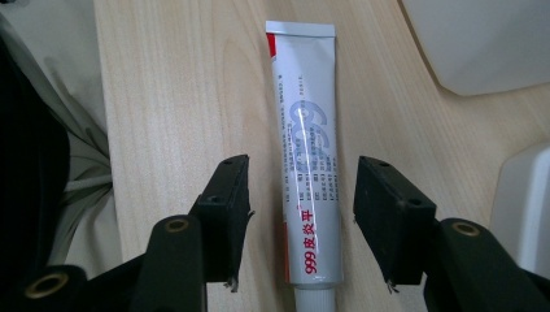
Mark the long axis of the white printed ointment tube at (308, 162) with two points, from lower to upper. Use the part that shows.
(316, 311) and (301, 17)
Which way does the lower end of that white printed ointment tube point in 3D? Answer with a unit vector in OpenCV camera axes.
x=0.01, y=0.94, z=-0.35
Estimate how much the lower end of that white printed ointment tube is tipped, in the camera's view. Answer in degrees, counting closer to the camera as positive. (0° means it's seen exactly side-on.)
24
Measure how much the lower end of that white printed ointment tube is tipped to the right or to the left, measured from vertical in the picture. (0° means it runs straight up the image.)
Right by 3°
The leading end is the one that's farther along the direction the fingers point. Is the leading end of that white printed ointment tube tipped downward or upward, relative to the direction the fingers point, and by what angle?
Up by 52°
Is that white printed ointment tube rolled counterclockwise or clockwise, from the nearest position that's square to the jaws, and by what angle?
CCW by 1°
